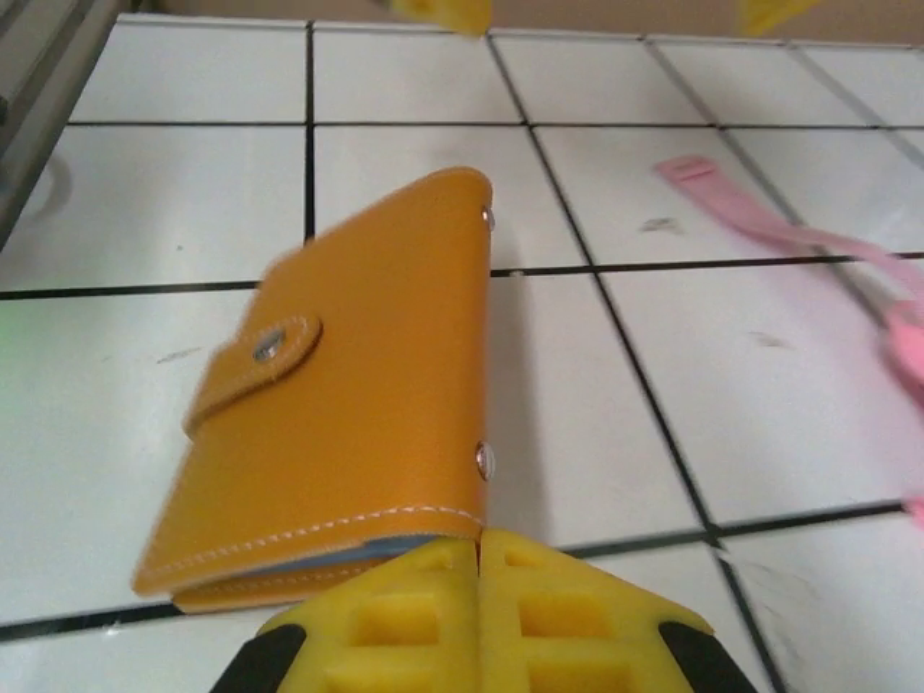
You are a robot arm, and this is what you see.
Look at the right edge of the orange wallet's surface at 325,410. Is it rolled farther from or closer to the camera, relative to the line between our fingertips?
closer to the camera
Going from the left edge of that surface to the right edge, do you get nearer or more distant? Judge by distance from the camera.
nearer
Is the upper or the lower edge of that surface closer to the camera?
the lower edge
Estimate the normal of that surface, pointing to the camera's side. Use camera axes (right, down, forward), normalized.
[-0.46, -0.61, -0.64]
